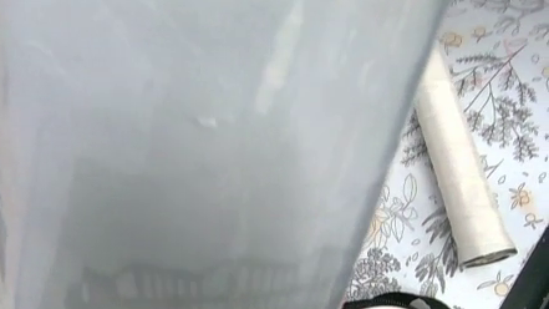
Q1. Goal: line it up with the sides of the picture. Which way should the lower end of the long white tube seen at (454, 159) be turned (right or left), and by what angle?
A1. Turn it 16 degrees left.

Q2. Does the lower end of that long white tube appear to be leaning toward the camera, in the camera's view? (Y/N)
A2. Y

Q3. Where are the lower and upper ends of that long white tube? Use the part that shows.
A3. (485, 264) and (423, 52)

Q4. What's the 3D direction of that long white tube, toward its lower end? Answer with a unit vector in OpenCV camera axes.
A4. x=0.18, y=0.87, z=-0.45

